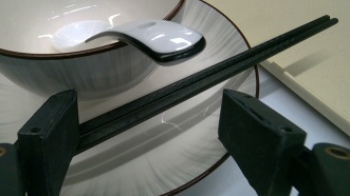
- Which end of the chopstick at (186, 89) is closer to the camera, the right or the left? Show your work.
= Ends: right (336, 17); left (72, 143)
Axis, left to right (right, down, forward): (0.79, -0.39, 0.47)
Result: the left end
